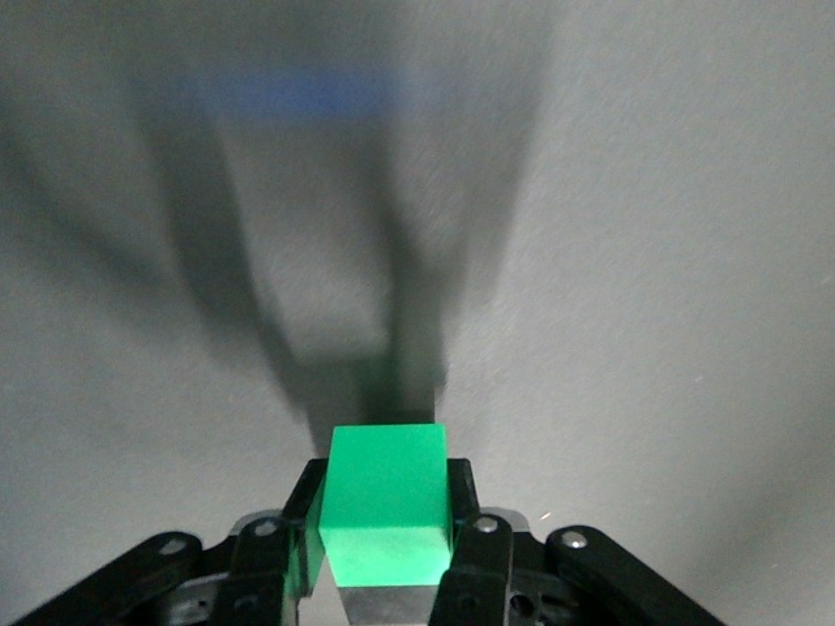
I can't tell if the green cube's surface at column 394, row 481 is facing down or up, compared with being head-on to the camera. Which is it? up
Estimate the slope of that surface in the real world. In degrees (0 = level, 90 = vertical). 87 deg
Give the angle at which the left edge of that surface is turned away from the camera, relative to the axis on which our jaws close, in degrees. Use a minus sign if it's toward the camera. -1
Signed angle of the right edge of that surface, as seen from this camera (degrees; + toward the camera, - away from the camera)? 2
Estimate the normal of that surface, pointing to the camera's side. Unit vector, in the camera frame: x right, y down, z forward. (0.00, -0.77, -0.64)
